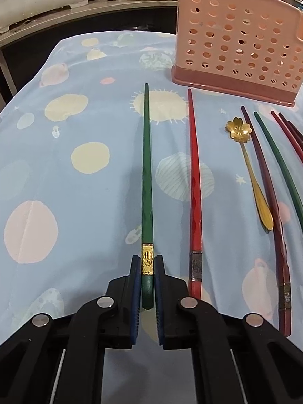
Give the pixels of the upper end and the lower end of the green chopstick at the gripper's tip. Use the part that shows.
x=146, y=83 and x=148, y=309
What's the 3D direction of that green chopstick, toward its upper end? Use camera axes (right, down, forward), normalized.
[-0.02, -0.84, 0.54]
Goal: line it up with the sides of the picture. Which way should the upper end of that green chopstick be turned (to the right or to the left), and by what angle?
0 degrees
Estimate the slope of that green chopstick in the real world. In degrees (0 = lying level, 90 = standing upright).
3 degrees
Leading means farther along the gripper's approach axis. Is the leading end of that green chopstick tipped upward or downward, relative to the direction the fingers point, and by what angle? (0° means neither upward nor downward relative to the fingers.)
up by 43 degrees
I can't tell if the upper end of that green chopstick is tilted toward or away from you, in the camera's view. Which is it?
away
